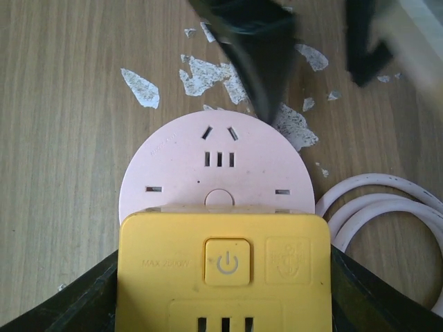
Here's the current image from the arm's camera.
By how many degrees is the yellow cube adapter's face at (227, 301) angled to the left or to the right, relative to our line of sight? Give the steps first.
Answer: Normal (right, down, forward): [0.03, -0.13, -0.99]
Result: 3 deg right
